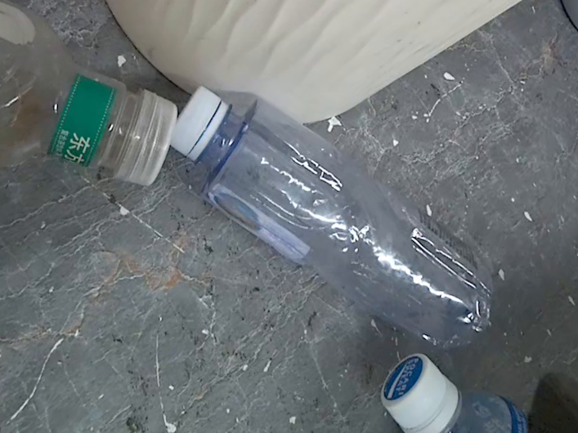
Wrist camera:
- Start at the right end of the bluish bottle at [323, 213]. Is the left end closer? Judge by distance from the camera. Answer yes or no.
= yes
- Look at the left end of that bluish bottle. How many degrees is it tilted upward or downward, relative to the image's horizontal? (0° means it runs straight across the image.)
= upward by 37°
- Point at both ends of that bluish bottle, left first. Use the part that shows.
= [182, 106] and [483, 334]
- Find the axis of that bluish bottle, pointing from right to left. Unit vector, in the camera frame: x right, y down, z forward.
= x=-0.80, y=-0.56, z=-0.20
